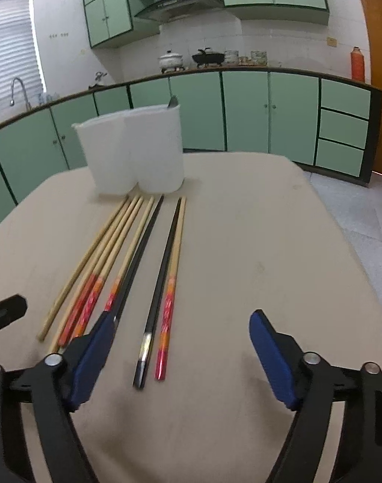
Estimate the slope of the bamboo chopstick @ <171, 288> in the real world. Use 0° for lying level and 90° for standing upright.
1°.

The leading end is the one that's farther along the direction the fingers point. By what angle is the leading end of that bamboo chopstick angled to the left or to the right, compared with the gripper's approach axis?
Right by 5°.

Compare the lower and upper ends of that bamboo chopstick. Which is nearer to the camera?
Lower.

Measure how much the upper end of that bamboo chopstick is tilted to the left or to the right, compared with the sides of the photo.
Right by 8°.

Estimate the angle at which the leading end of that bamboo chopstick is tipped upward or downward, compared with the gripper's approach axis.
Up by 27°.

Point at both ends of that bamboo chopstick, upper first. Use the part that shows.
<183, 196> and <159, 380>

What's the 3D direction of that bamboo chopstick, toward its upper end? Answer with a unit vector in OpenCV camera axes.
[0.04, -0.63, 0.78]

